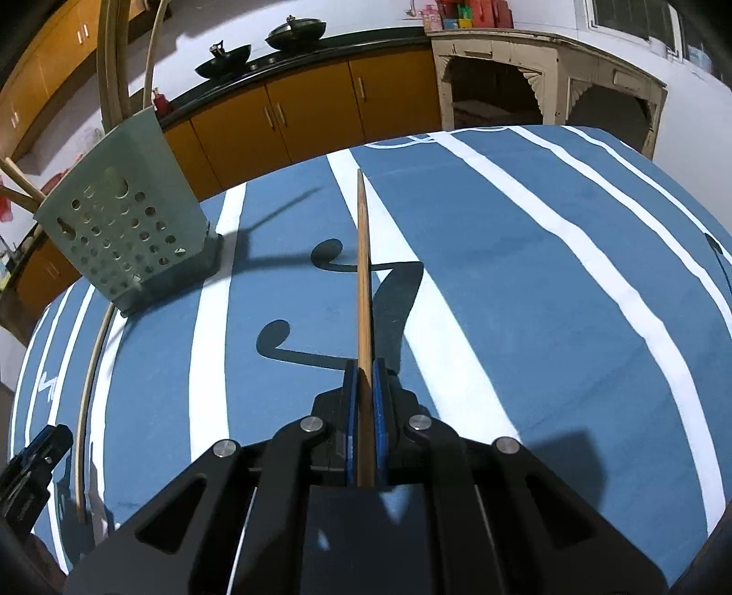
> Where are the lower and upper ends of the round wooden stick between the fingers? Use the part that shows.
(367, 487) and (362, 169)
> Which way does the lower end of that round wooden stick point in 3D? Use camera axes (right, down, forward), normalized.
(0.02, 0.77, -0.64)
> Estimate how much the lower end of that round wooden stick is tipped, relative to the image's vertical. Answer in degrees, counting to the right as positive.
1
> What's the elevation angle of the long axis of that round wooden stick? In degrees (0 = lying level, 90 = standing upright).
0°.
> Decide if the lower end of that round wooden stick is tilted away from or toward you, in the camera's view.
Toward.
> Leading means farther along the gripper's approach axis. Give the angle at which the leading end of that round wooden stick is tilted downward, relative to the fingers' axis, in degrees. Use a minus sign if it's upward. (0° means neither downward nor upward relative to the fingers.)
-36
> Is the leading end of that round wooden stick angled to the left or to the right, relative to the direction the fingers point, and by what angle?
1° left.
